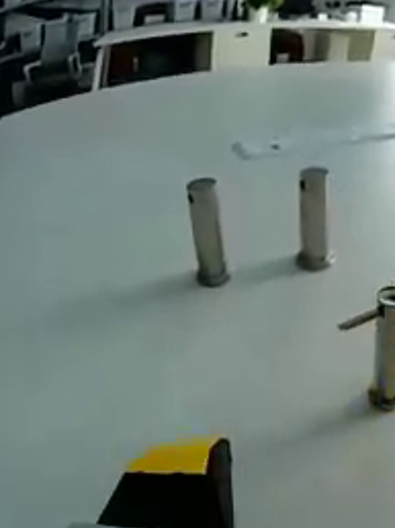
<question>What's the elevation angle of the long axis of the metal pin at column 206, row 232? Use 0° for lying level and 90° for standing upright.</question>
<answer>88°.</answer>
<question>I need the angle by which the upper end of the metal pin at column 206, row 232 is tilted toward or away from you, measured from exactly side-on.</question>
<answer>Toward by 28°.</answer>
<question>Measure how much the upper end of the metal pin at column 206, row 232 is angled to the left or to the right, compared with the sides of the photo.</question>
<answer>Left by 7°.</answer>
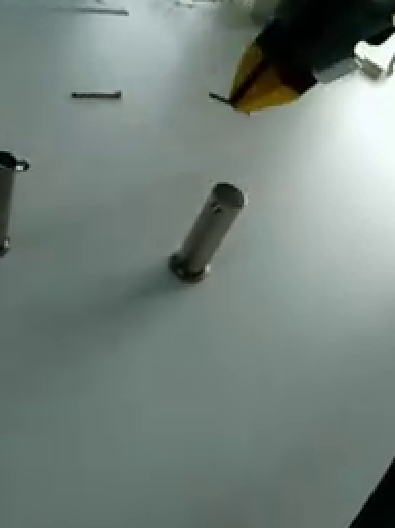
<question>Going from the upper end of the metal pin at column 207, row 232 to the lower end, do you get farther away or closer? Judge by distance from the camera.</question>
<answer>Farther away.</answer>
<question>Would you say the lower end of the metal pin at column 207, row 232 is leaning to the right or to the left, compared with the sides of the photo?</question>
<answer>Left.</answer>
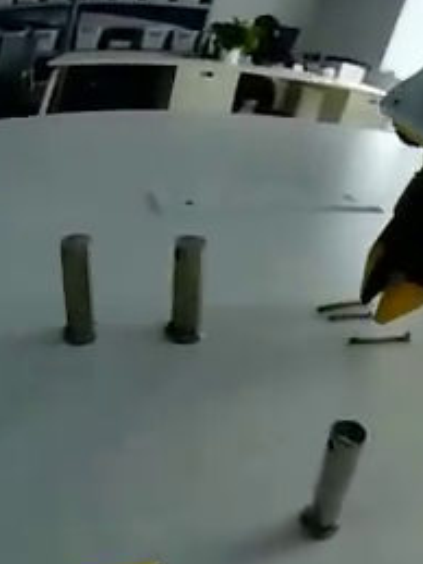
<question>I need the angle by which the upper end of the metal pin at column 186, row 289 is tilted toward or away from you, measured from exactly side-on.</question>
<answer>Toward by 30°.</answer>
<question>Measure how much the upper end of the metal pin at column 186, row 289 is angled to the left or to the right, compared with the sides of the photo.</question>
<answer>Right by 4°.</answer>
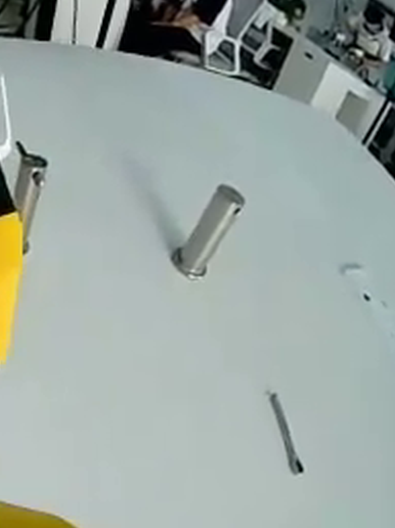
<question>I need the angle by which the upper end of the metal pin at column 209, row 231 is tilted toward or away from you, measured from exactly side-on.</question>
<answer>Toward by 30°.</answer>
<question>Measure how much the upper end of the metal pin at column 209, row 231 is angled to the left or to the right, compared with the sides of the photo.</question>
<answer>Right by 31°.</answer>
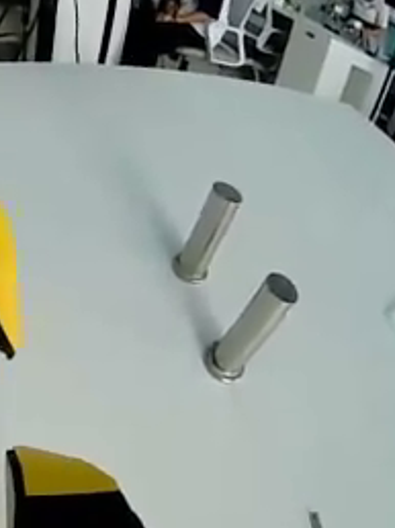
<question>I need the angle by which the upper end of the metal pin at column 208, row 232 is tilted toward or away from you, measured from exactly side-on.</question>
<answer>Toward by 33°.</answer>
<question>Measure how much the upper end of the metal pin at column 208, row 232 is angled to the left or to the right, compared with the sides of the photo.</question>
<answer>Right by 28°.</answer>
